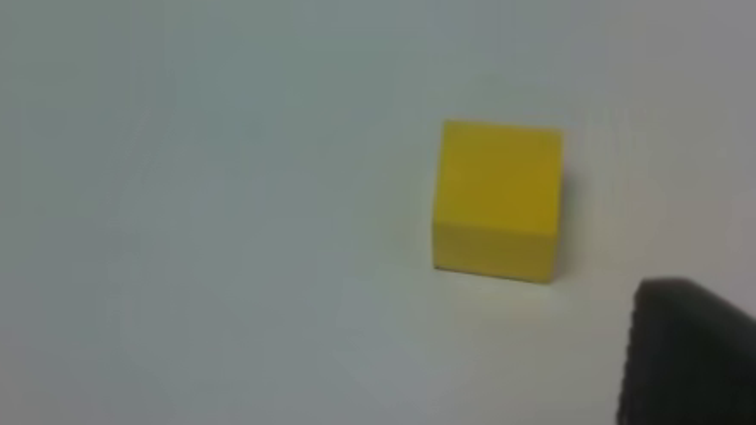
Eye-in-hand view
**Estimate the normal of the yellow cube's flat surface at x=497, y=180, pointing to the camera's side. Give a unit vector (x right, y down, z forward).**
(-0.05, -0.47, -0.88)

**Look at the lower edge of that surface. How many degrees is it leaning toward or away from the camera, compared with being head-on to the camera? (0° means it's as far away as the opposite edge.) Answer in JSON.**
{"direction": "toward", "degrees": 30}

